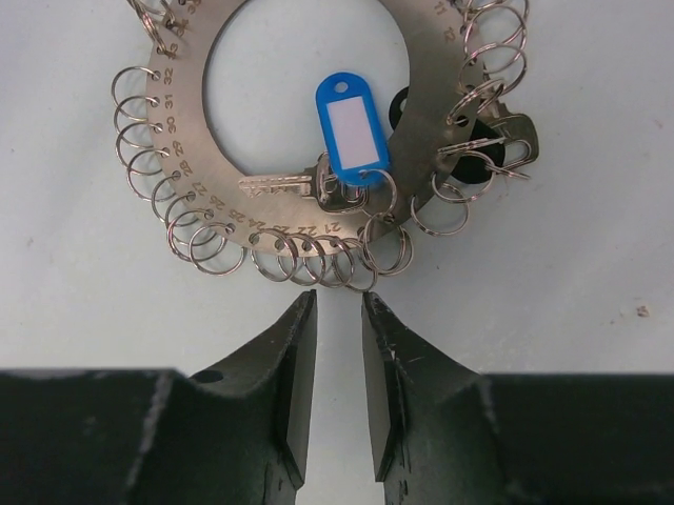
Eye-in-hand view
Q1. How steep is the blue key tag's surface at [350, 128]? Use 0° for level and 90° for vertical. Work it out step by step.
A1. Normal (right, down, forward): (-0.11, -0.11, -0.99)
Up: (-0.19, 0.02, -0.98)
Result: 8 degrees.

